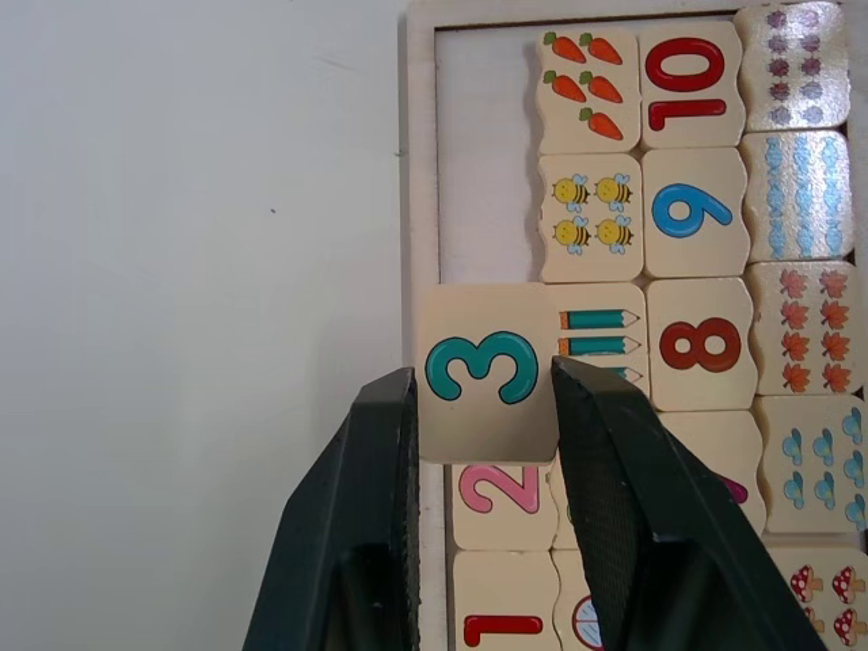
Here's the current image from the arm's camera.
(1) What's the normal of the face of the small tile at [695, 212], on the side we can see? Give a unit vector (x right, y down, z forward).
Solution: (-0.10, -0.04, -0.99)
